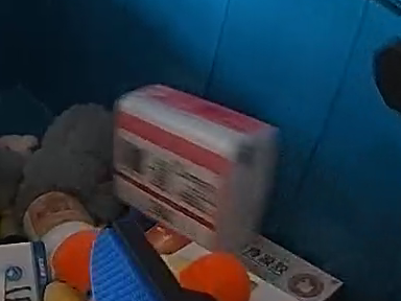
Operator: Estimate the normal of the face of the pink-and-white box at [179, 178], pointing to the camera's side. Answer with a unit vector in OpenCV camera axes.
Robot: (-0.64, 0.35, -0.69)
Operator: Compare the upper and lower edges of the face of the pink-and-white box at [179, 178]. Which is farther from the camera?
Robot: Lower.
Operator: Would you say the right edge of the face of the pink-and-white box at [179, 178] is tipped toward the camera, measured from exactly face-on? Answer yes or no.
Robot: Yes.
